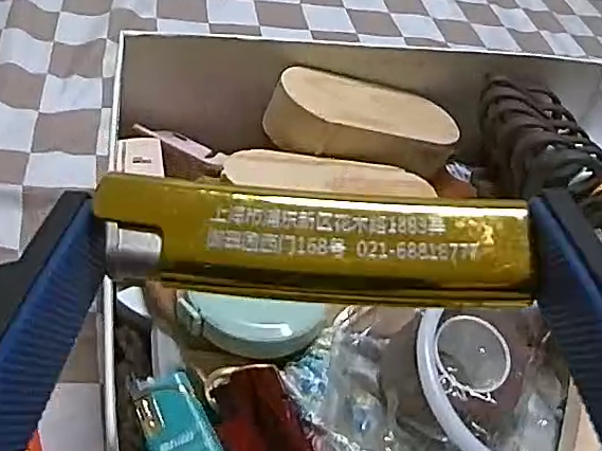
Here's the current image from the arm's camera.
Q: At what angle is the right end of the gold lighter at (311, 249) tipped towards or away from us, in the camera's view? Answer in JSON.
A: {"direction": "away", "degrees": 2}
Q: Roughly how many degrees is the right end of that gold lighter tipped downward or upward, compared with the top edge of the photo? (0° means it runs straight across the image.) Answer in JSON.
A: {"direction": "down", "degrees": 6}
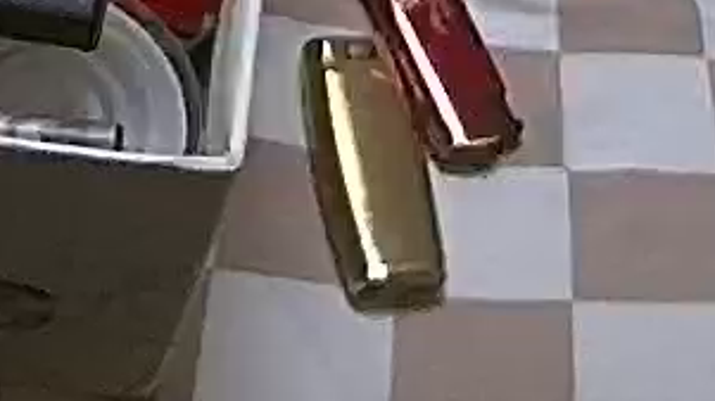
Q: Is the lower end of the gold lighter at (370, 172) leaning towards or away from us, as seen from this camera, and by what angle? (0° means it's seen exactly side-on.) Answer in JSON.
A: {"direction": "towards", "degrees": 28}
